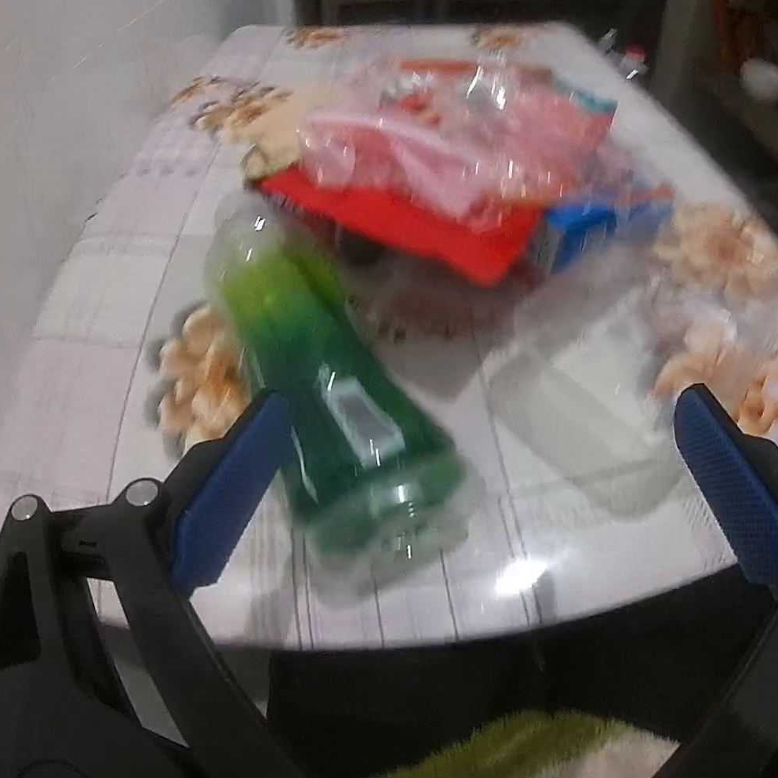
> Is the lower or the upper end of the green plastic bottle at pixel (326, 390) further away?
upper
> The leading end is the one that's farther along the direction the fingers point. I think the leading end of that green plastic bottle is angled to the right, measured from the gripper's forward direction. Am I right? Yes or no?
no
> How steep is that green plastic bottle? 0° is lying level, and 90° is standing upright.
2 degrees
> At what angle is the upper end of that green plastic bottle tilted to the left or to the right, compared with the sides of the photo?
28 degrees left
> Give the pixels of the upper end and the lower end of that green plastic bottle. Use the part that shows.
(245, 210) and (427, 559)
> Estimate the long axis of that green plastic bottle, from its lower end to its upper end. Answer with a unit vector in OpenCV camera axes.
x=-0.46, y=-0.72, z=0.52
